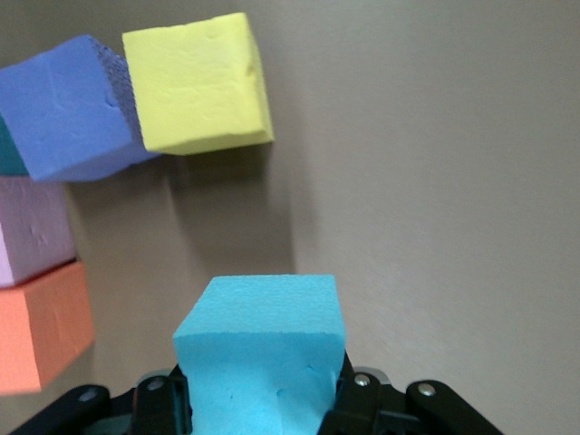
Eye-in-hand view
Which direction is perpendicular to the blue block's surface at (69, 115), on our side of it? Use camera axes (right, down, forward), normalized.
[-0.03, 0.11, -0.99]
